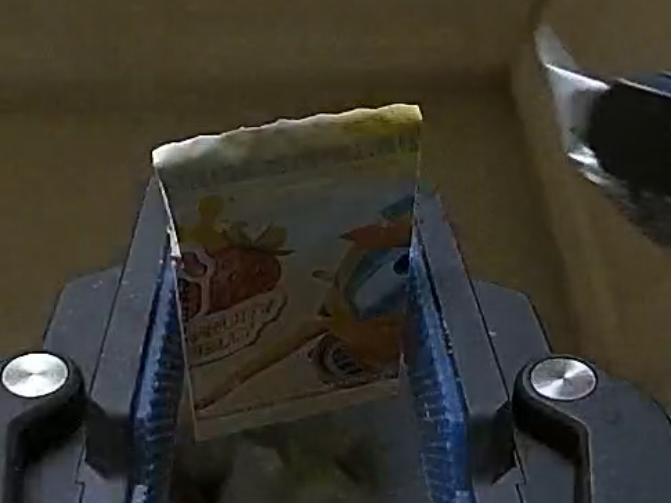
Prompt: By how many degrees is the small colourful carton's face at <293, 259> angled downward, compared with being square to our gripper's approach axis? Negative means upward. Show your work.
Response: Normal (right, down, forward): (0.26, 0.59, -0.76)
Fingers: (-0.06, -0.54, 0.84)
Result: 5

